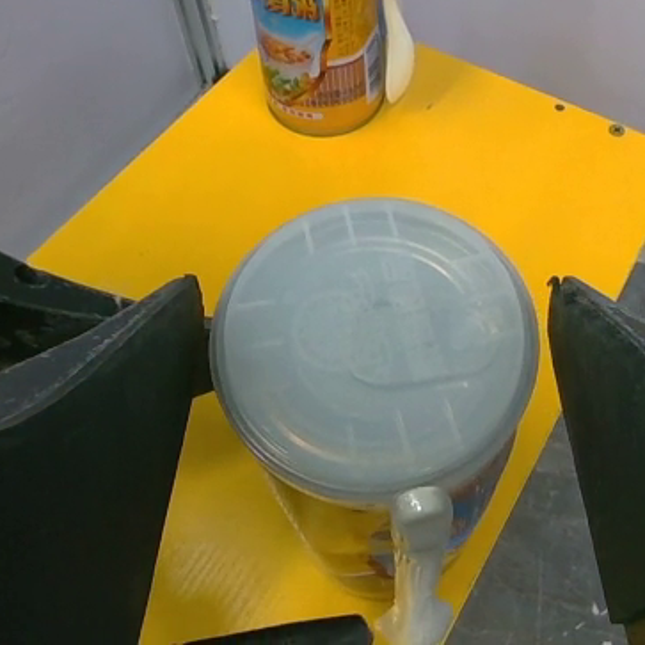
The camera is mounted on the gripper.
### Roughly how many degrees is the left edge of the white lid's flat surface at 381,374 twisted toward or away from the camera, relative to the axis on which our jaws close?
3 degrees away

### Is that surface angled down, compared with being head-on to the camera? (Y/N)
N

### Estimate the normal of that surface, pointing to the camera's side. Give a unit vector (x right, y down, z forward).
(-0.12, -0.41, -0.90)

